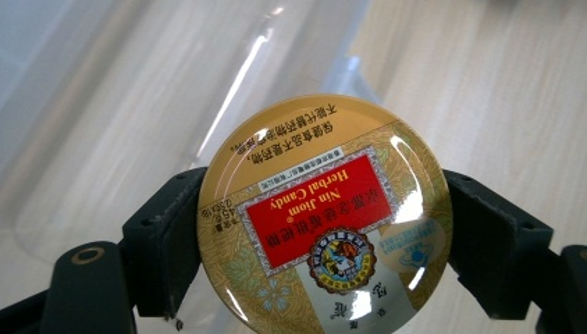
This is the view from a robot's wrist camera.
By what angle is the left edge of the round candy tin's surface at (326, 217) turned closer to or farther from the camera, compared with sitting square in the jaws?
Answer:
closer by 2°
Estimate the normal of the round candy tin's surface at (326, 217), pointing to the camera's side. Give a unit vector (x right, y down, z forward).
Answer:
(0.03, -0.04, -1.00)
